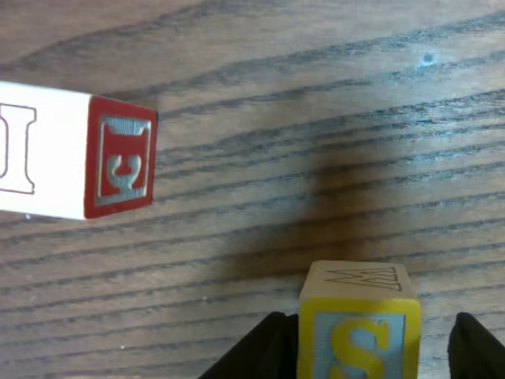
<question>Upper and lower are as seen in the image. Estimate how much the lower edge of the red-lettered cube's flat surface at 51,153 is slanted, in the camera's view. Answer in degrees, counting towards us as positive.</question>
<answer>-1</answer>
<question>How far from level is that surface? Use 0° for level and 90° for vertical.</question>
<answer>2 degrees</answer>
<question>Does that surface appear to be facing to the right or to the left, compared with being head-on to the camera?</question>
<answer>left</answer>
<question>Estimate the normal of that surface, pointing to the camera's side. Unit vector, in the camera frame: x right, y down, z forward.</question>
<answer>x=-0.24, y=0.08, z=-0.97</answer>
